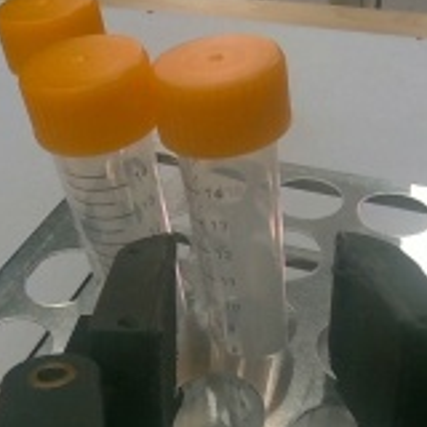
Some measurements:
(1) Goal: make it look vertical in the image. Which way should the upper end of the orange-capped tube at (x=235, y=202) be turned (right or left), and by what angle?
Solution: turn it right by 5 degrees
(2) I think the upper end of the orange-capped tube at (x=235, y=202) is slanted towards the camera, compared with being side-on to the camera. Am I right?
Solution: yes
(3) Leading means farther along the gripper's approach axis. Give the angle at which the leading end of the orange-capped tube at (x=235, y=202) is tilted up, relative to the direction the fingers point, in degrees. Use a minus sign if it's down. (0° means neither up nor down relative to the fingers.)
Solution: -63
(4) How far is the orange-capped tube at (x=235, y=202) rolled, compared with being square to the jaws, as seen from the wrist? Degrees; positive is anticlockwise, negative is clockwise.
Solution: 7
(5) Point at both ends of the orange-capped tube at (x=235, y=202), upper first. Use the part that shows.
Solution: (x=221, y=35) and (x=248, y=357)
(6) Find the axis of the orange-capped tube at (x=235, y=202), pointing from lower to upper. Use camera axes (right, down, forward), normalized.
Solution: x=-0.10, y=-0.78, z=-0.61
